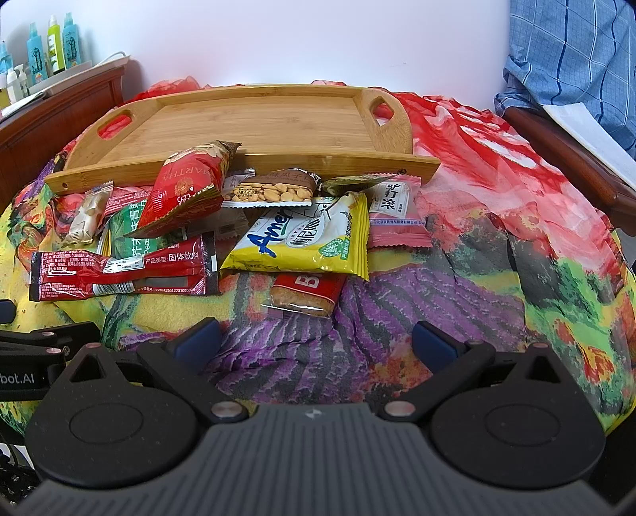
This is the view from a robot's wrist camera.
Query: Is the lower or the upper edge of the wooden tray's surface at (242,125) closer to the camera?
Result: the lower edge
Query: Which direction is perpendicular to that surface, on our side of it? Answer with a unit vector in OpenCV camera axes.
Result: (0.04, -0.70, -0.71)
